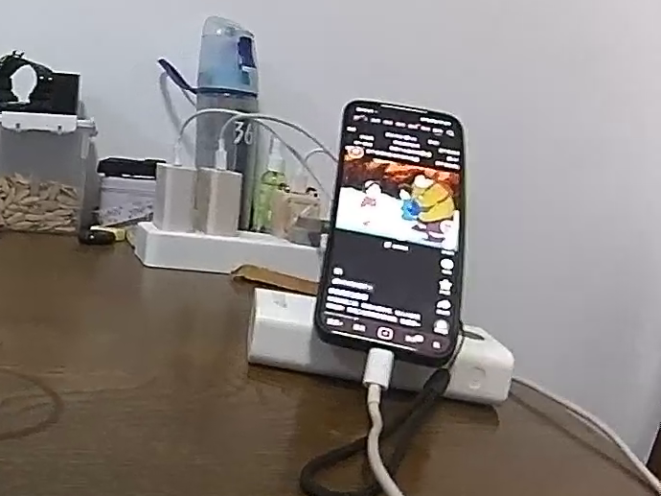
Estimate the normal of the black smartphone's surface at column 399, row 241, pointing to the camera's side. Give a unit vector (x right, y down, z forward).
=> [0.03, -0.57, -0.82]
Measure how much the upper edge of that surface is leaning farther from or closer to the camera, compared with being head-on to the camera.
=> Farther by 36°
